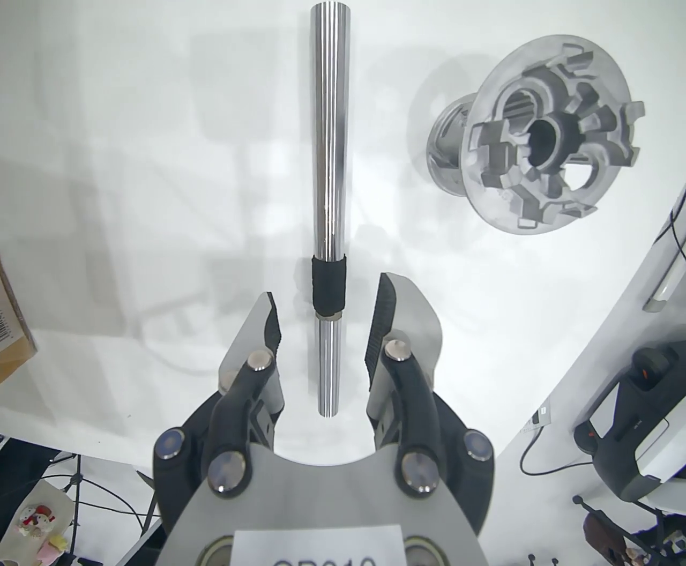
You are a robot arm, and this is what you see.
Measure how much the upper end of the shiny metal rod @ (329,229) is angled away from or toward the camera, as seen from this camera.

Toward the camera by 25°.

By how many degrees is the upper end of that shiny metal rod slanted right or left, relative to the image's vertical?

0°.

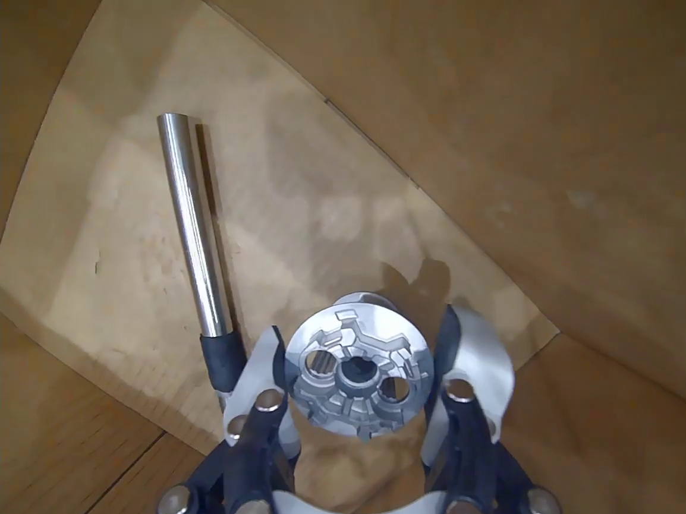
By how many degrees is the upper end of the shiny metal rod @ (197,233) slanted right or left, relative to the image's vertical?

Left by 12°.

